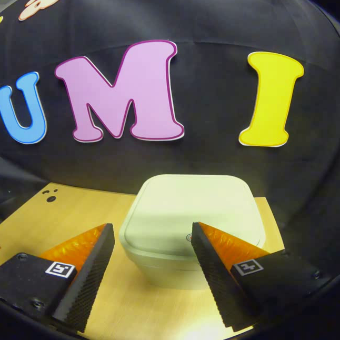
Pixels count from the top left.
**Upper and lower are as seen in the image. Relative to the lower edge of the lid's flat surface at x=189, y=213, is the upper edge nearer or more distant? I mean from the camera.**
more distant

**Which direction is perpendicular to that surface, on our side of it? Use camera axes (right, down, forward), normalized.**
(-0.06, -0.85, -0.52)

